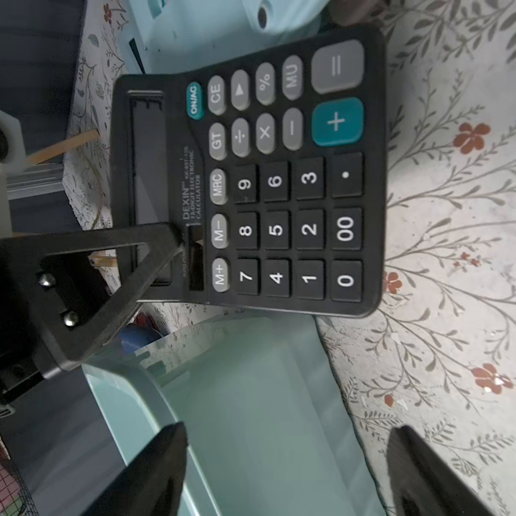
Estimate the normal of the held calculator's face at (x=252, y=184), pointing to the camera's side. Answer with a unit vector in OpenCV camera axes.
[-0.50, 0.04, -0.87]

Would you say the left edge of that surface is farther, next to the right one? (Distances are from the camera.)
yes

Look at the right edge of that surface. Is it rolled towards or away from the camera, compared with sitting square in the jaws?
towards

